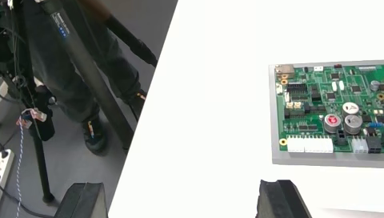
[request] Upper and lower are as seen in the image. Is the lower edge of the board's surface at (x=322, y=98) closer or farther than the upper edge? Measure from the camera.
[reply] closer
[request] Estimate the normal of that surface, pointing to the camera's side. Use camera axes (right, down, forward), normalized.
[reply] [-0.19, -0.62, -0.76]
